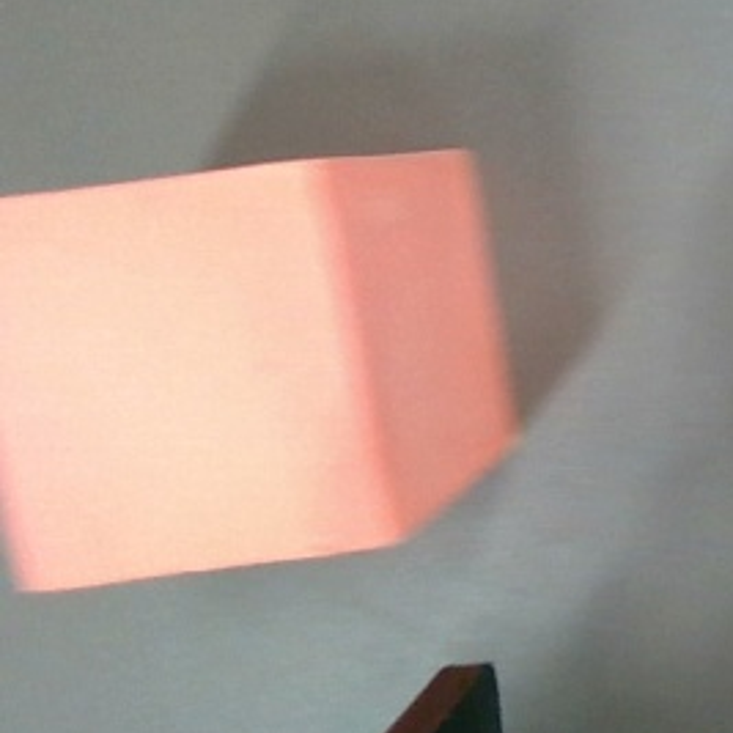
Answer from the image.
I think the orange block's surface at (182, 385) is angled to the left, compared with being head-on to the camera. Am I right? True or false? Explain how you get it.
Normal (right, down, forward): (-0.43, 0.25, -0.87)
Result: true
